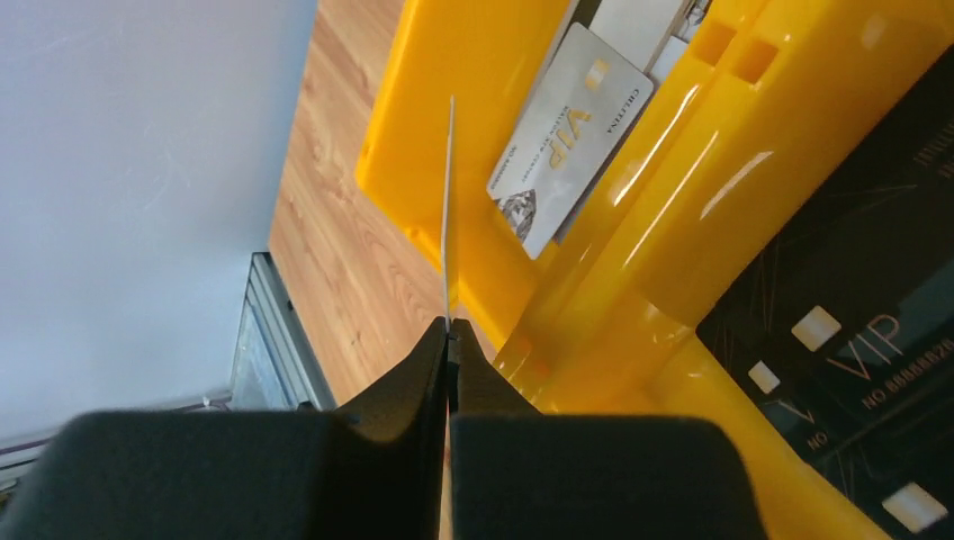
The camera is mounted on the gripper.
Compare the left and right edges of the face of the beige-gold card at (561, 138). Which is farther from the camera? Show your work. Normal (right, down, forward): (-0.79, 0.04, -0.61)
Result: the left edge
